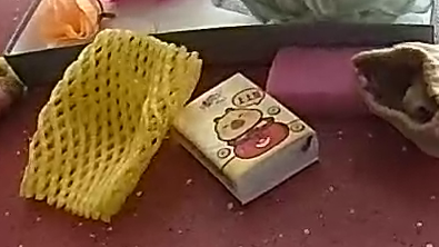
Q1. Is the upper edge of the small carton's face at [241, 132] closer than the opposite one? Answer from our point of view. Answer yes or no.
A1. No.

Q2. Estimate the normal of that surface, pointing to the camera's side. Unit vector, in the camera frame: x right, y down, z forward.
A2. (-0.26, -0.70, -0.66)

